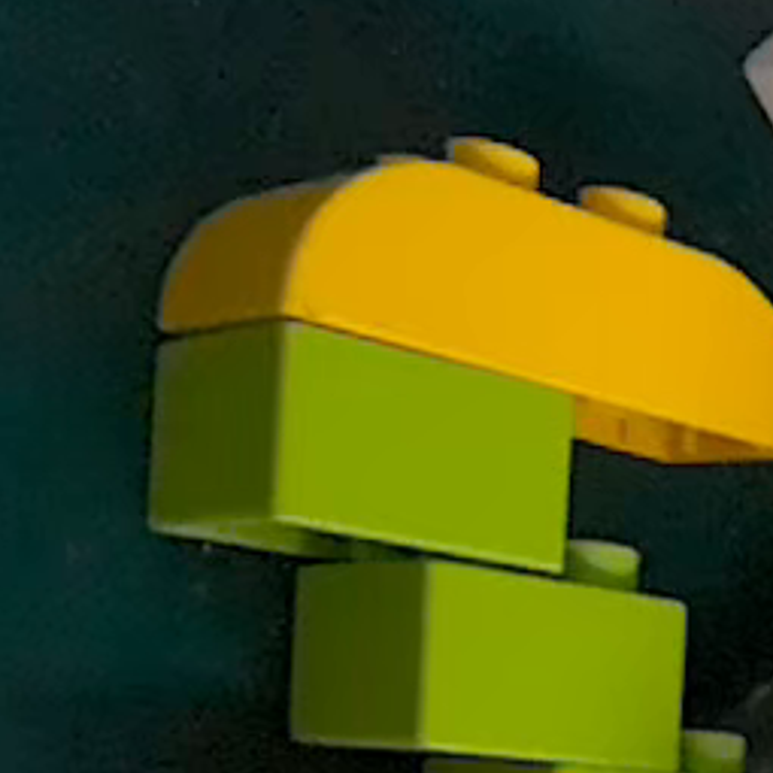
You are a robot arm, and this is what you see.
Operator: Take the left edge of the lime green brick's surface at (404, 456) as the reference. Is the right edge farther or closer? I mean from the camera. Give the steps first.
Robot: Normal (right, down, forward): [0.53, -0.06, -0.85]
Result: Farther
